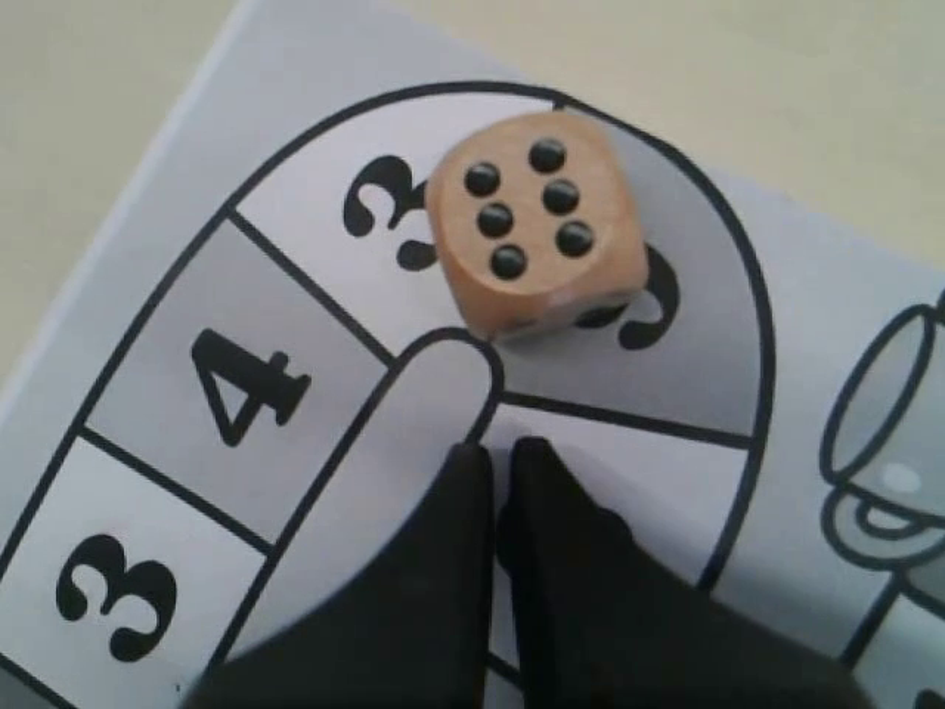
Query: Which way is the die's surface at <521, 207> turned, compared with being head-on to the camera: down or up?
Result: up
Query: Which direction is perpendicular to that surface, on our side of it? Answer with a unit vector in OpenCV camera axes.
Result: (-0.12, -0.08, -0.99)
